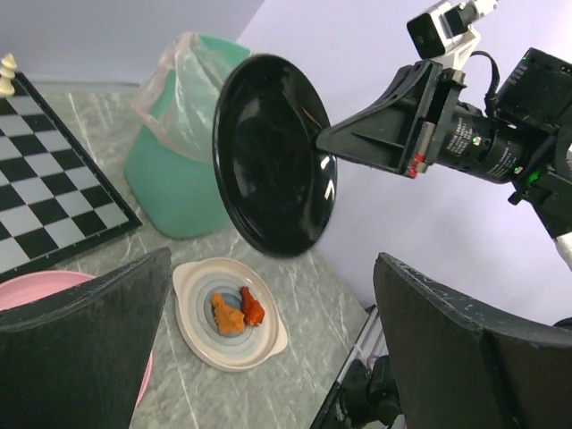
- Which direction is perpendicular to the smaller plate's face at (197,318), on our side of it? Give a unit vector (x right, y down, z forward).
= (0.62, -0.54, -0.56)
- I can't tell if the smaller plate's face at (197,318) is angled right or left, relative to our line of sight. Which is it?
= right
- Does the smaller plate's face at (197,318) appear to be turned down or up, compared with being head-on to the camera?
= up
